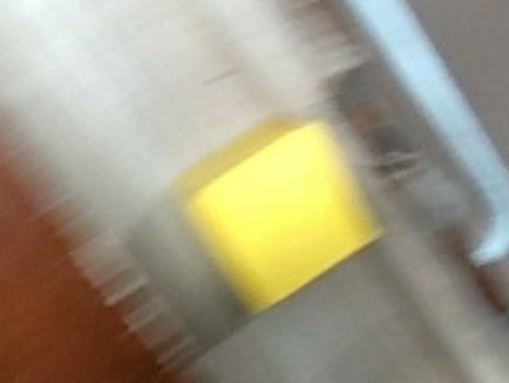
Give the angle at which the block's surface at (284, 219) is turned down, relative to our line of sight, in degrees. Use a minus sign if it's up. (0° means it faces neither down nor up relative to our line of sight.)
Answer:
6
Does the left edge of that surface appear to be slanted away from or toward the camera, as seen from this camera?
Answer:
toward
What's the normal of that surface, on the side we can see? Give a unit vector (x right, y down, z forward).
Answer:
x=0.21, y=0.08, z=-0.98
